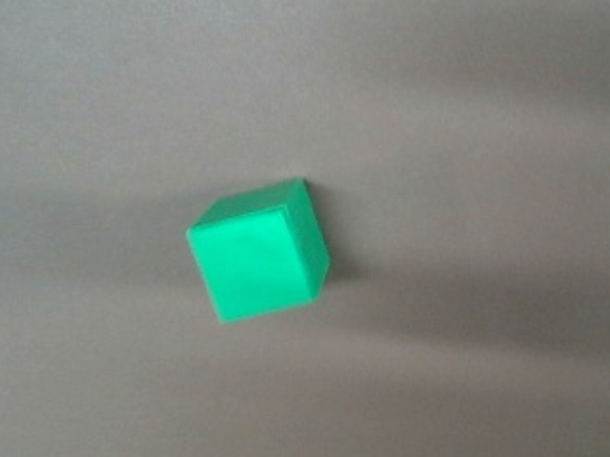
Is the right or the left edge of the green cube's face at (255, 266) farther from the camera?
Left.
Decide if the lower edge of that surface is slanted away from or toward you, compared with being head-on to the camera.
Away.
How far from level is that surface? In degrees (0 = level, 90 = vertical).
3 deg.
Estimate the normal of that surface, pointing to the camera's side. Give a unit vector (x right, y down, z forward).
x=-0.15, y=0.36, z=-0.92
